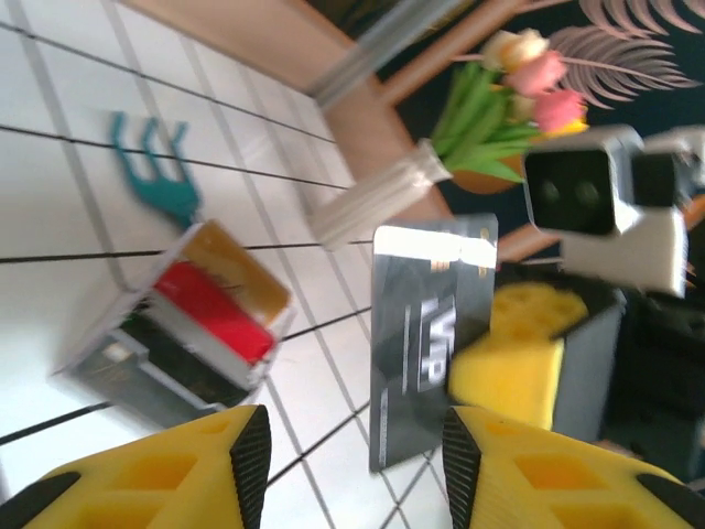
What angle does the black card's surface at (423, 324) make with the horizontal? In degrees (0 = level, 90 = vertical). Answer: 46 degrees
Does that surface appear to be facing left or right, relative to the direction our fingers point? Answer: right
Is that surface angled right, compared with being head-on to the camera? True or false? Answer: true
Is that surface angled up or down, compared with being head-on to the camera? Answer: down
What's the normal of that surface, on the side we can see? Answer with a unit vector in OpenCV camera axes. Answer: [0.51, 0.17, -0.85]
